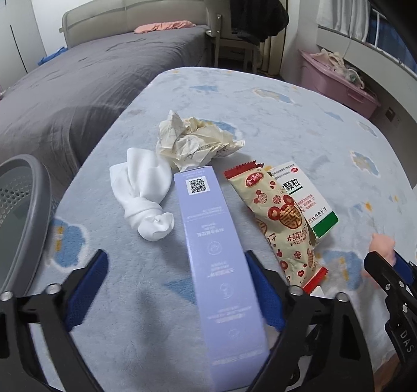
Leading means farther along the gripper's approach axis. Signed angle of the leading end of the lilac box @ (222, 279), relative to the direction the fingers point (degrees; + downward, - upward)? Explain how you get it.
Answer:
Ends: upper (192, 169); lower (243, 387)
Axis, lower to upper (right, down, forward): [-0.24, -0.76, 0.60]
Fingers: [-0.18, -0.23, 0.96]
Result: -36
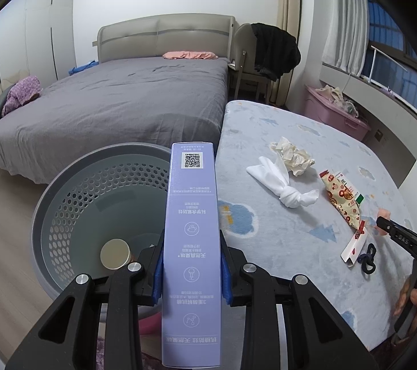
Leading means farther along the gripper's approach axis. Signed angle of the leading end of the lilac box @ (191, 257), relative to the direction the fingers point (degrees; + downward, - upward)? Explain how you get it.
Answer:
Ends: upper (191, 142); lower (191, 368)
Axis, lower to upper (right, down, forward): [-0.05, -0.84, 0.53]
Fingers: [-0.10, -0.23, 0.97]
Result: -44
